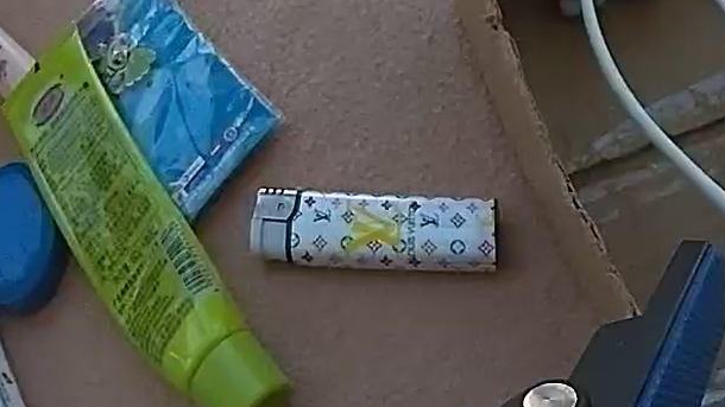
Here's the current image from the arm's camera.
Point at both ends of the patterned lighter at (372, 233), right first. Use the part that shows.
(496, 237) and (250, 225)
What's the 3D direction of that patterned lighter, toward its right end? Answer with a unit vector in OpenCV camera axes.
(0.98, 0.02, -0.22)
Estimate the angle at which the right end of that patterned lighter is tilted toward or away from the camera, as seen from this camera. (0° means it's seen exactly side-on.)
toward the camera by 12 degrees
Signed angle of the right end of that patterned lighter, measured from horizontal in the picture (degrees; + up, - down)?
-3
